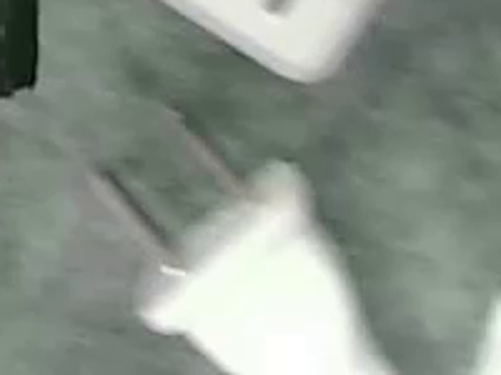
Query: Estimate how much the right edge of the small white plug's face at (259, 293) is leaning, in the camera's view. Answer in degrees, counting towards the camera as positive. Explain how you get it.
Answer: Normal (right, down, forward): (0.07, 0.44, -0.89)
Result: -5
